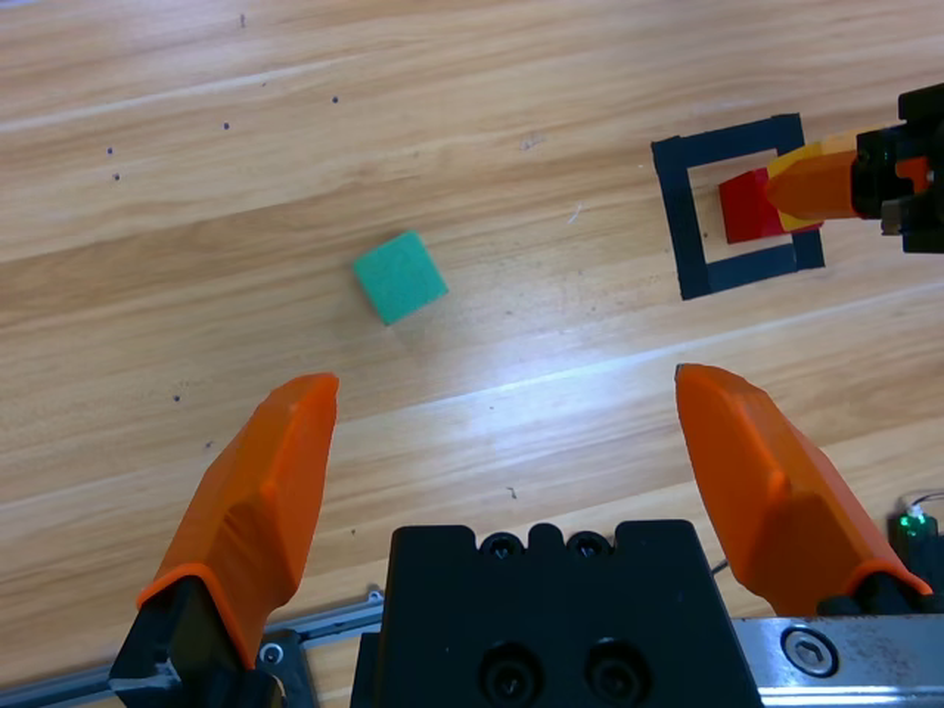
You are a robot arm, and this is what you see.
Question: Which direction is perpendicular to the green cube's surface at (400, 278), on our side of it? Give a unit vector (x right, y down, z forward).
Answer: (0.07, 0.05, -1.00)

